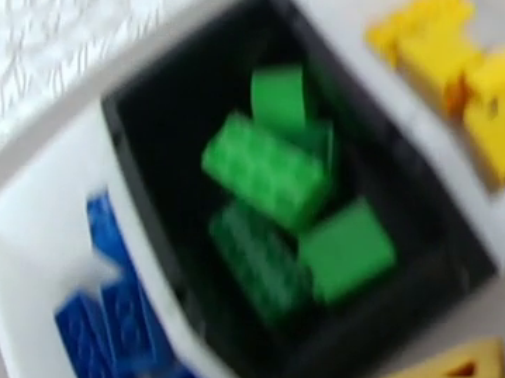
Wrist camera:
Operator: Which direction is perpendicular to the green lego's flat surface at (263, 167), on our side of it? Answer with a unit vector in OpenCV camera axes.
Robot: (-0.39, -0.38, -0.84)
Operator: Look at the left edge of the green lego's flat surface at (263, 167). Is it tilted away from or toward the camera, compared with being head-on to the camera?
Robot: away from the camera
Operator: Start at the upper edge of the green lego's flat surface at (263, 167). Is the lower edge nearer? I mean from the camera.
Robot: yes
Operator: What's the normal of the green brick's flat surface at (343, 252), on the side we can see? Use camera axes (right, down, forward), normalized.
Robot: (-0.38, -0.40, -0.84)
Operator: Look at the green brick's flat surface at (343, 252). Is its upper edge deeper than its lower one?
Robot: yes
